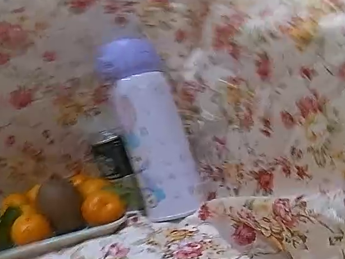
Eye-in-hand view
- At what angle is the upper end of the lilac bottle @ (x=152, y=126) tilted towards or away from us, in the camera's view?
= 3° away from us
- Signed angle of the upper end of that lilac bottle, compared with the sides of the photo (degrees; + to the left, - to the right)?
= 19
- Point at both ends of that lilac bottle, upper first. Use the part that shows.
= (x=119, y=38) and (x=181, y=217)
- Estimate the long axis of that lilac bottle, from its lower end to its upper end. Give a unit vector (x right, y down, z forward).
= x=-0.29, y=-0.96, z=0.03
